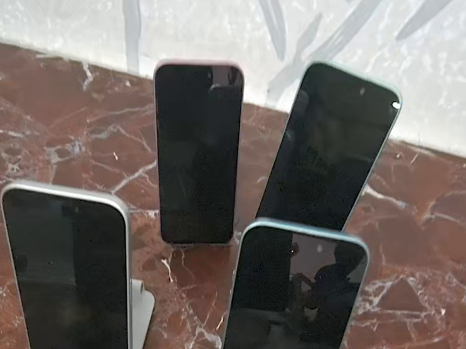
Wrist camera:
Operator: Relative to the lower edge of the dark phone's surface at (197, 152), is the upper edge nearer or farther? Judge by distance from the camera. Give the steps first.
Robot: Normal (right, down, forward): x=0.11, y=0.36, z=-0.93
Result: Nearer
